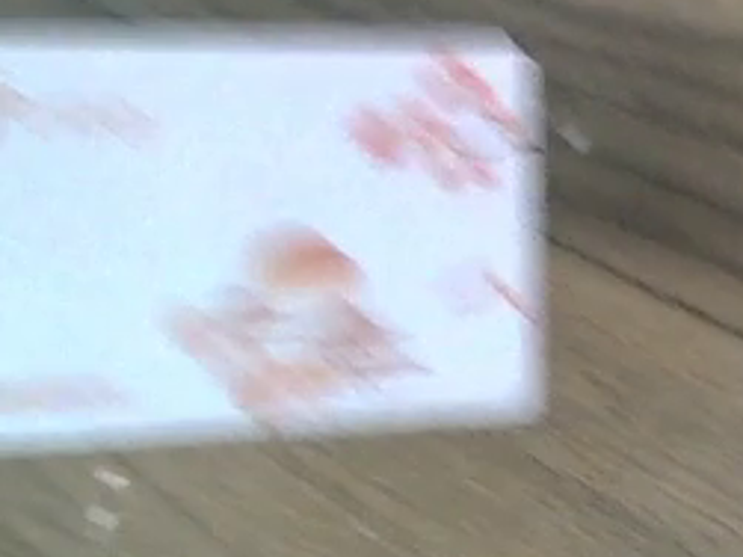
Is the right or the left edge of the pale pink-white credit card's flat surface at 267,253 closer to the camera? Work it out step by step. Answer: Normal (right, down, forward): [-0.19, -0.20, -0.96]
Result: right
